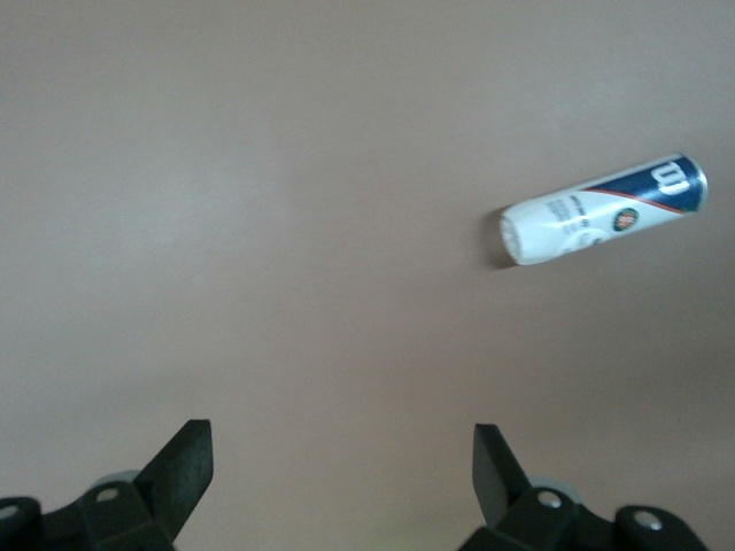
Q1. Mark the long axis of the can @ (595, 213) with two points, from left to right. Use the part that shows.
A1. (504, 244) and (705, 176)

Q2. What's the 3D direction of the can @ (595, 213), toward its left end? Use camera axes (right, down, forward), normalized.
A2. [-0.94, 0.32, 0.05]

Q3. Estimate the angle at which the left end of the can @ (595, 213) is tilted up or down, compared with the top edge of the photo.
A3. down by 19°

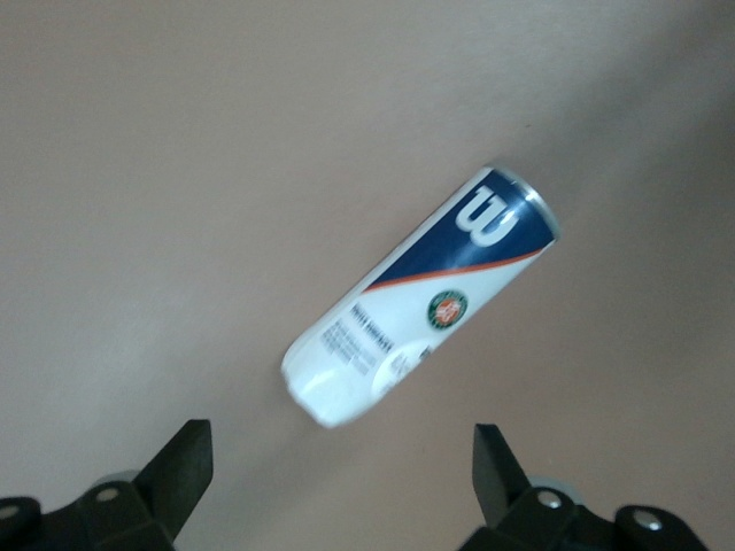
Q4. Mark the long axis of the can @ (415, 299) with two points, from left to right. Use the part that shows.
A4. (301, 407) and (532, 188)

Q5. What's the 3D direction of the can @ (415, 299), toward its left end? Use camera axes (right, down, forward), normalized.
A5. [-0.72, 0.69, 0.08]

